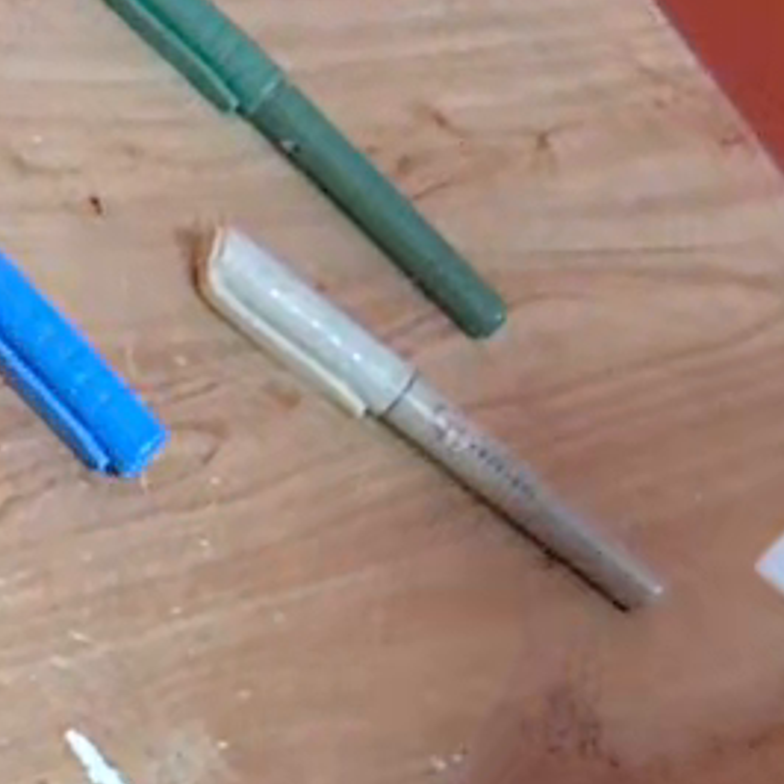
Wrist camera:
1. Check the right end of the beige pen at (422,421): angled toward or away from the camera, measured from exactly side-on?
Away from the camera
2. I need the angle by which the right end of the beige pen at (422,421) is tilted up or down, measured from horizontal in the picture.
Down by 38 deg
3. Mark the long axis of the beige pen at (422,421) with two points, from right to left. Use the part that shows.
(655,604) and (200,247)
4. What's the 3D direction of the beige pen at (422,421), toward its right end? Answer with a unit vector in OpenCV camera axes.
(0.76, 0.60, 0.26)
